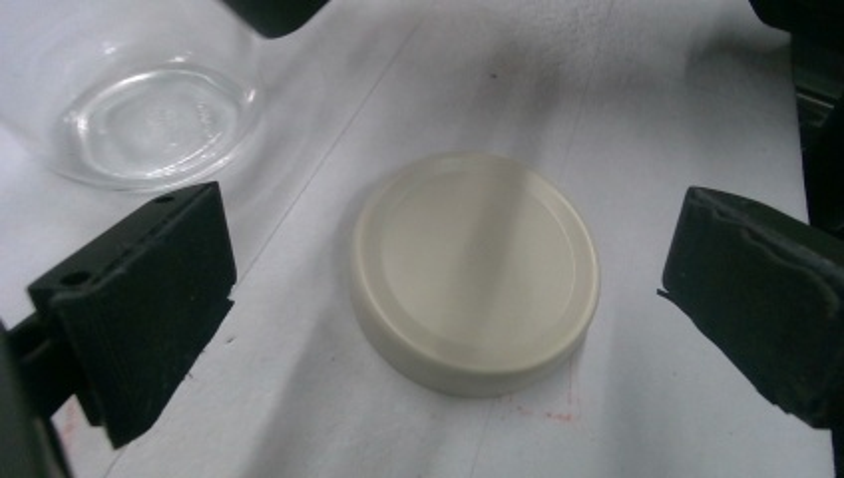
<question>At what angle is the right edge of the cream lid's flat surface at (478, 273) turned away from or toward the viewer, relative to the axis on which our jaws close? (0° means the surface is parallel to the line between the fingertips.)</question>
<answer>Away from the viewer by 7°.</answer>
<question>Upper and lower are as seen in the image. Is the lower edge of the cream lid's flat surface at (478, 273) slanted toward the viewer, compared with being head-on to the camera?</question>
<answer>Yes.</answer>
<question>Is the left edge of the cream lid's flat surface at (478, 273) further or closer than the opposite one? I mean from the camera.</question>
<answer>Closer.</answer>
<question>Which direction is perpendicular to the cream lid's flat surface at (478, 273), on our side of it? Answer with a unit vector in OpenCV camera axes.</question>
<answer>x=0.11, y=-0.49, z=-0.86</answer>
